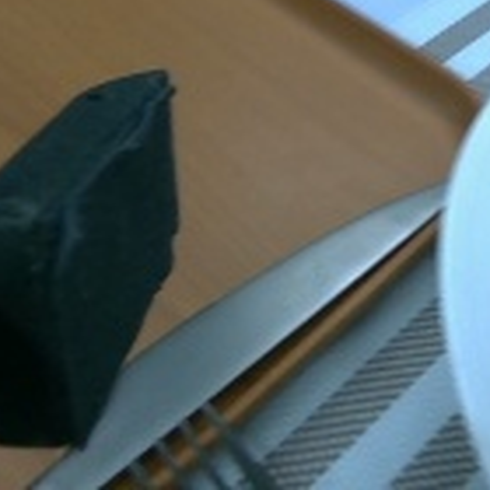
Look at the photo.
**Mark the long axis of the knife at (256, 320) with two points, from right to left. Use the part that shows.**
(439, 183) and (36, 483)

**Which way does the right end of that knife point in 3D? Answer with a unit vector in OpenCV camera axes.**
(0.81, -0.54, 0.25)

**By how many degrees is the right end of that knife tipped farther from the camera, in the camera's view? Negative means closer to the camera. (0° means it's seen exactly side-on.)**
14

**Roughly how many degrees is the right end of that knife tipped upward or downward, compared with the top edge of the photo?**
37 deg upward

